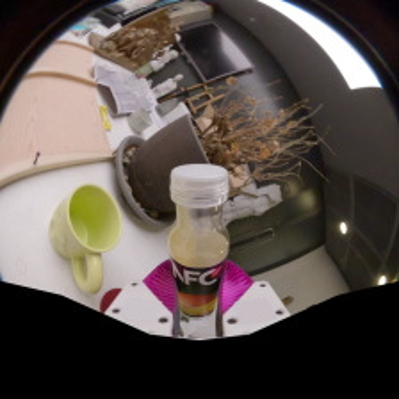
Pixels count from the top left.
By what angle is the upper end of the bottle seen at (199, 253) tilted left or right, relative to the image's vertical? 0°
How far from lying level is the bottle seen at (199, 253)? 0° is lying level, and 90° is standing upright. 25°
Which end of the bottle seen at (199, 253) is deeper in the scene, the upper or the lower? The lower end
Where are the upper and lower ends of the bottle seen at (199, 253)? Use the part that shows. (199, 164) and (199, 337)
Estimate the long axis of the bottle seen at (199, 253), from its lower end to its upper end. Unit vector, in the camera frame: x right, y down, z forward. x=0.00, y=-0.95, z=-0.32
